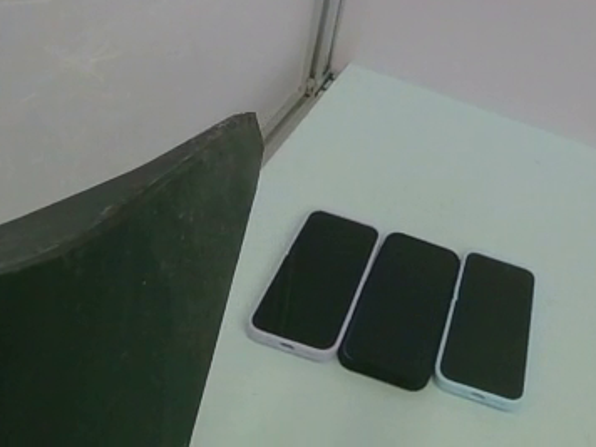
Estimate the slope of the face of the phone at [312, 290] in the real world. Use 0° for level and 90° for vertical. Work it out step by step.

Normal (right, down, forward): [0.12, -0.71, -0.69]
Up: [0.15, -0.72, -0.67]
Result: 2°.

